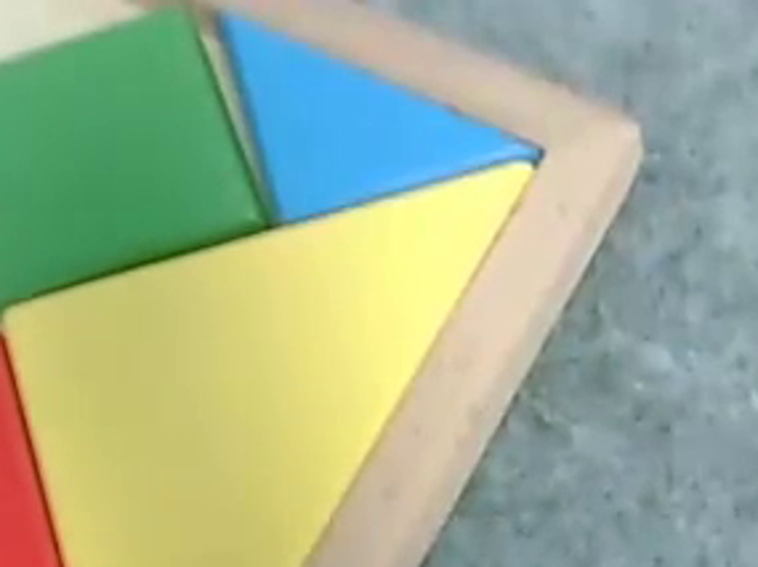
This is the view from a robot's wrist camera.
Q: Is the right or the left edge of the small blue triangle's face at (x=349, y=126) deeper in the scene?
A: left
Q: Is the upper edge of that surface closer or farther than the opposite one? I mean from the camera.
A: farther
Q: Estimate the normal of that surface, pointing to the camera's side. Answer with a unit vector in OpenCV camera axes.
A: [-0.20, -0.52, -0.83]
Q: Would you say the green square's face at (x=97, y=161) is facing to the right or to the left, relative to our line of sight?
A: left
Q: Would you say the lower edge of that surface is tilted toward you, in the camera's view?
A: yes
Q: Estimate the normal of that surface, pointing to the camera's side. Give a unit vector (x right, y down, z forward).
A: [-0.23, -0.51, -0.83]
